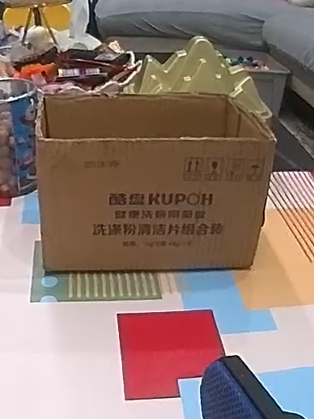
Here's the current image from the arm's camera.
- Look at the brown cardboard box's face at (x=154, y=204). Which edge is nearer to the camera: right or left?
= left
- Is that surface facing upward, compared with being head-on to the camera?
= no
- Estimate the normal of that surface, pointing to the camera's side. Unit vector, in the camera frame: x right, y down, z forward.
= x=0.15, y=0.52, z=-0.84
